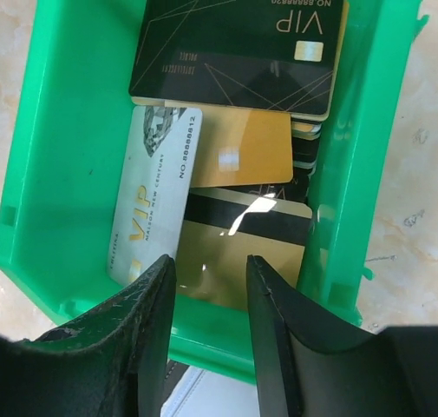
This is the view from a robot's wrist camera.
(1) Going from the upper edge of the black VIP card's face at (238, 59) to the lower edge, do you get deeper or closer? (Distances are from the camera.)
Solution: closer
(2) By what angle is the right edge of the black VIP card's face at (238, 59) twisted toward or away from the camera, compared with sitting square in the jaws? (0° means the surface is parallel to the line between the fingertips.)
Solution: 10 degrees toward the camera
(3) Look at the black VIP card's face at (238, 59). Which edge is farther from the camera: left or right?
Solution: the left edge
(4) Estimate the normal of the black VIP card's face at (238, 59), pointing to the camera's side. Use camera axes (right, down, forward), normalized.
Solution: (-0.18, -0.09, -0.98)
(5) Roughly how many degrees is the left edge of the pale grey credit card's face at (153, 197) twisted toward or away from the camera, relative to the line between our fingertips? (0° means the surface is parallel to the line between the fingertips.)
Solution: 37 degrees away from the camera
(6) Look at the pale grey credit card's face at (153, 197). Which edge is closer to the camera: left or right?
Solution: the right edge
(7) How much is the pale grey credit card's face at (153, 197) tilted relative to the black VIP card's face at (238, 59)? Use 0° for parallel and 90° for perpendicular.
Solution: 27 degrees
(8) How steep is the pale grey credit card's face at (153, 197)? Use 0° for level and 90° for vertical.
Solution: 25 degrees
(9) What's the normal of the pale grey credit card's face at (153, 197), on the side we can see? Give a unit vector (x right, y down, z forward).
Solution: (-0.60, -0.03, -0.80)
